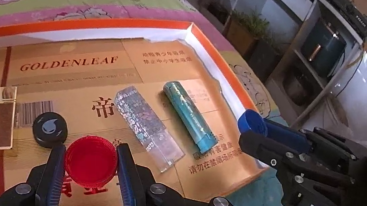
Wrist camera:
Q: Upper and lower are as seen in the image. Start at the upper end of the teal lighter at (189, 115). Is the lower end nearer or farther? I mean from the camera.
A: nearer
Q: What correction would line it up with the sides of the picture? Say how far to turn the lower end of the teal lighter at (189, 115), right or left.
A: turn it left by 30 degrees
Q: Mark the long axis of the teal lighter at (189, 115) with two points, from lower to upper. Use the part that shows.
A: (209, 150) and (168, 81)
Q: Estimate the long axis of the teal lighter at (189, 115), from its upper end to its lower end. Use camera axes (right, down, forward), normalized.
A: [0.51, 0.80, -0.31]
